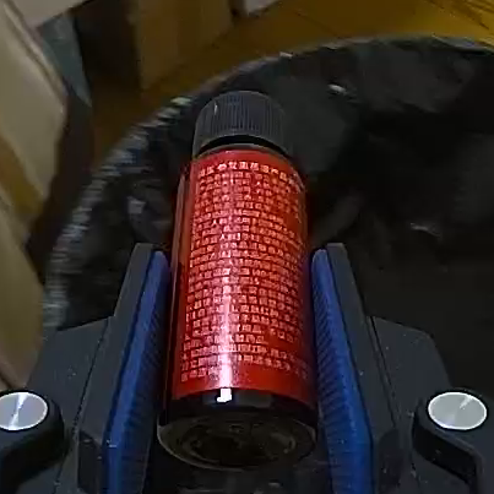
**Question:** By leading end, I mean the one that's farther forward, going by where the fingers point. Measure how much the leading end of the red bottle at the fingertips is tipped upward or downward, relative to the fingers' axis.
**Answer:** 26° up.

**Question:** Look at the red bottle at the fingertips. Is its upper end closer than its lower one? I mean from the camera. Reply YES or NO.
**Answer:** NO

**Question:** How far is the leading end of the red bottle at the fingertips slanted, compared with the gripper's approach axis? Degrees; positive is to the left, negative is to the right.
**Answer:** -2

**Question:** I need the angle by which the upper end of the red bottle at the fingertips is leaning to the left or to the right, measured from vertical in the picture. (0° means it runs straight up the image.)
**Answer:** 2° right.

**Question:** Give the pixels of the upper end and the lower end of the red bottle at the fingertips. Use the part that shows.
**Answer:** 246,91 and 233,468

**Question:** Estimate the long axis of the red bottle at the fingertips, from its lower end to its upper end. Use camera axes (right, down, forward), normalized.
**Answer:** [0.02, -0.80, 0.60]

